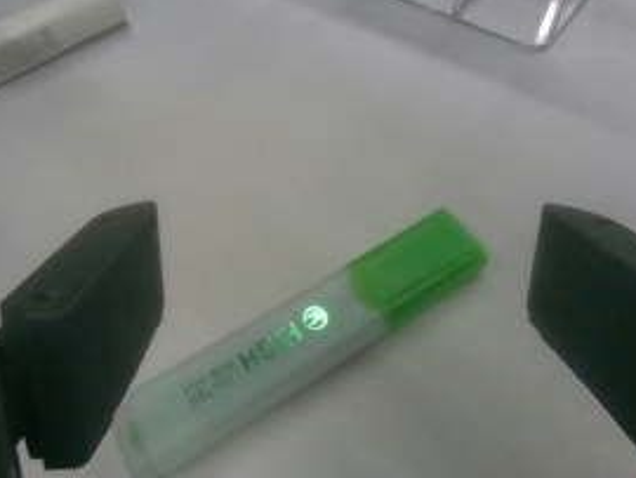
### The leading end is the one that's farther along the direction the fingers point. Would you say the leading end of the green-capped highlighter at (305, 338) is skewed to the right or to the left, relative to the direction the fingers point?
To the right.

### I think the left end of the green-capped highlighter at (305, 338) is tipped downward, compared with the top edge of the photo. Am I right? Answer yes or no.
Yes.

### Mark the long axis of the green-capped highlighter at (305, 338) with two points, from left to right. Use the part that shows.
(123, 453) and (471, 232)

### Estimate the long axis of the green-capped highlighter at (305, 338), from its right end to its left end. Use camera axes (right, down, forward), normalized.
(-0.84, 0.50, -0.22)

